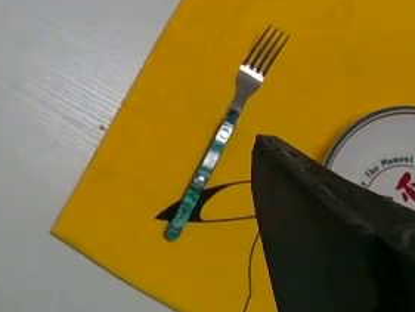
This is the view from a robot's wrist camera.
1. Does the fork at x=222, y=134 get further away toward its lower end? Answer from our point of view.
no
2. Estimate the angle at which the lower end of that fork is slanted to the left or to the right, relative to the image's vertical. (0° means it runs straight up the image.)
to the left by 26°
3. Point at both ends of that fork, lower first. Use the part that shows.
x=169, y=241 and x=274, y=27
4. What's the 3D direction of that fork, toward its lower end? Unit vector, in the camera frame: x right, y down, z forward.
(-0.43, 0.87, -0.24)
